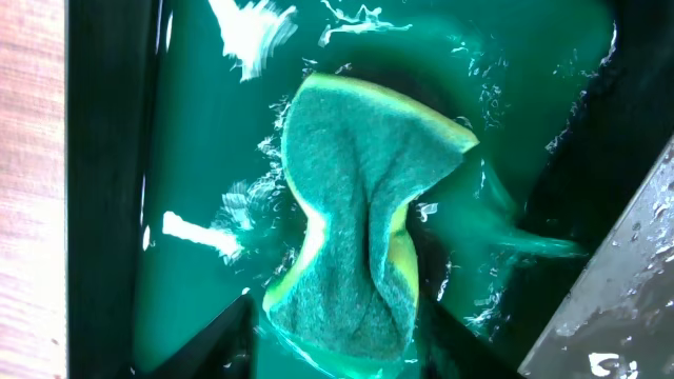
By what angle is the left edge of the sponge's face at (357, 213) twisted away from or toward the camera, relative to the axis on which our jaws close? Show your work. Normal (right, down, forward): (-0.05, 0.36, -0.93)
Line between the fingertips: (1.00, 0.01, 0.00)
Result: away from the camera by 3°
